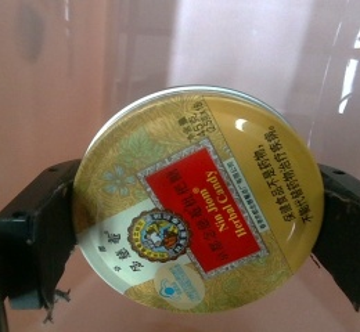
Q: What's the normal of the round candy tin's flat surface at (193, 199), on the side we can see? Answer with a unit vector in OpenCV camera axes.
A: [0.02, 0.29, -0.96]
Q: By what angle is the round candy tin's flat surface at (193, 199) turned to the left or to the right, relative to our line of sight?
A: 4 degrees right
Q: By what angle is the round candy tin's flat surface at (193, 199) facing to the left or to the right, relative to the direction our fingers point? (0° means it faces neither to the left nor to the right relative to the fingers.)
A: 3 degrees left
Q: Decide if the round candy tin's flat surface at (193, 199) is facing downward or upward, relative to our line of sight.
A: down
